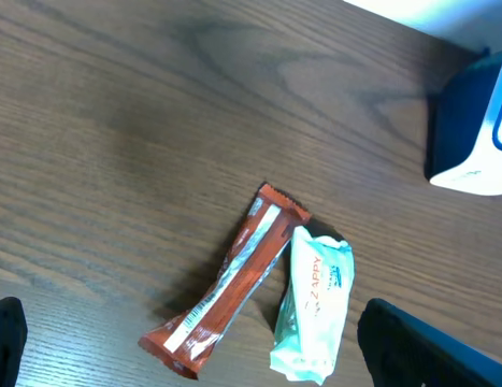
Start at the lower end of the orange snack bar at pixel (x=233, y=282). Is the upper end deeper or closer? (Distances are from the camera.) Deeper
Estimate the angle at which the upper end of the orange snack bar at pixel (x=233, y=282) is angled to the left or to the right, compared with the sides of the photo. 34° right
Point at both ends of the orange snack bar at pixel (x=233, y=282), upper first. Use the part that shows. (x=290, y=198) and (x=171, y=373)
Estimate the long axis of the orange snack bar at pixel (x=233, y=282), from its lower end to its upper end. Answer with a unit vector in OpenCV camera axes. (0.52, -0.71, 0.48)
